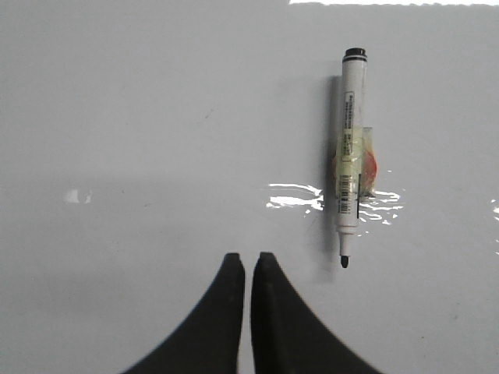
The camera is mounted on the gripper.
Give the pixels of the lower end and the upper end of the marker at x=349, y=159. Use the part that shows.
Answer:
x=345, y=267 and x=354, y=48
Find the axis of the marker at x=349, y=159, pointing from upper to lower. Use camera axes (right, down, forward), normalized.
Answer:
[-0.04, 1.00, 0.03]
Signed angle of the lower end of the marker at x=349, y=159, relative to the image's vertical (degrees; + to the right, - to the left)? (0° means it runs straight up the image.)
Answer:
-2
